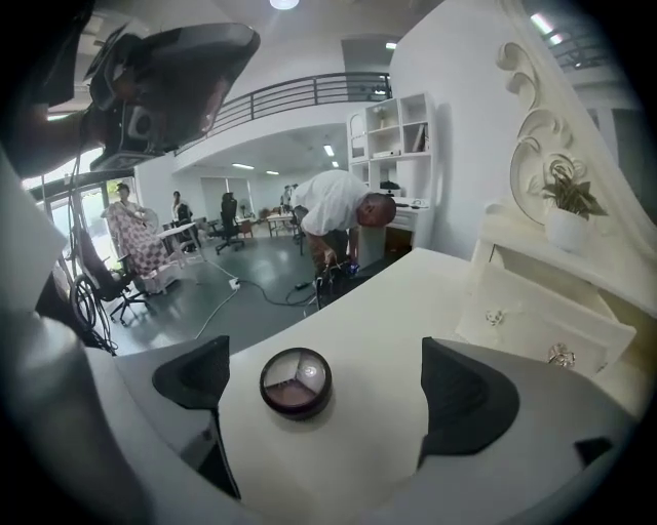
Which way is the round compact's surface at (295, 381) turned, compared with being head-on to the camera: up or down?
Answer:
Up.
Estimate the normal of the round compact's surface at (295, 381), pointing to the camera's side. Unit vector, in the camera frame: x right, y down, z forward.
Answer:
x=-0.01, y=-0.89, z=-0.46
